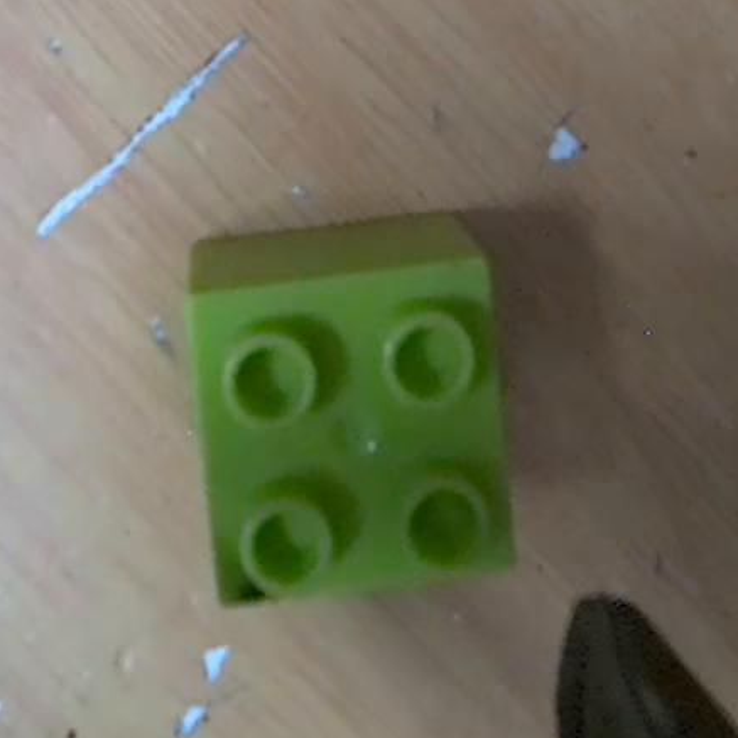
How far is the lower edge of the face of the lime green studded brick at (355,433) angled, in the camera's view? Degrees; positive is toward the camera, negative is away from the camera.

-19

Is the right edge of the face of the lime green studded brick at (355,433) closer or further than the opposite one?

Further

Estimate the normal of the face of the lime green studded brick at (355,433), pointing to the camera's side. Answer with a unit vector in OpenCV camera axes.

x=0.17, y=0.28, z=-0.94

